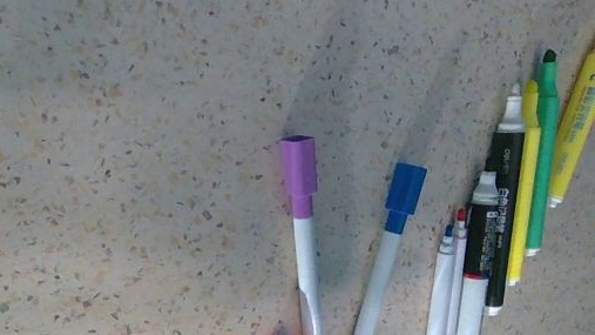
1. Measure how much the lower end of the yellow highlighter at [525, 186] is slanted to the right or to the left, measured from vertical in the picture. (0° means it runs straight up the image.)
6° left
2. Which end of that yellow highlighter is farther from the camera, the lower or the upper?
Lower
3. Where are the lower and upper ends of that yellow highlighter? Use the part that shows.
[514, 285] and [537, 81]
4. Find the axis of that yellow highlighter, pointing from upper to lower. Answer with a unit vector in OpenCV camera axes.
(0.03, 0.99, 0.14)
